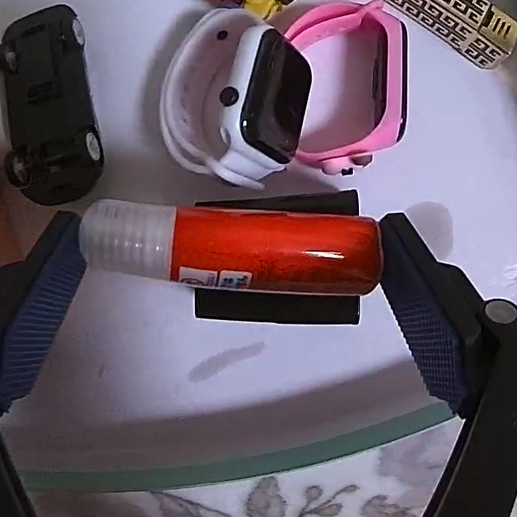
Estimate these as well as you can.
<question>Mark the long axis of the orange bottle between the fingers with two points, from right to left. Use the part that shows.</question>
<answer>(382, 260) and (80, 231)</answer>
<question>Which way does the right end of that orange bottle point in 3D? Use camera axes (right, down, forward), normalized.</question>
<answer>(0.99, 0.09, 0.06)</answer>
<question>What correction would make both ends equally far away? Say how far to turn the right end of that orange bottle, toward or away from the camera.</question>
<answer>0 deg</answer>
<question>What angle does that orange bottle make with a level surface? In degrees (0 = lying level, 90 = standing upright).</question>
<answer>5 deg</answer>
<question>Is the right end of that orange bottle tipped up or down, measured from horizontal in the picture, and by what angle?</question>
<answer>down by 6 deg</answer>
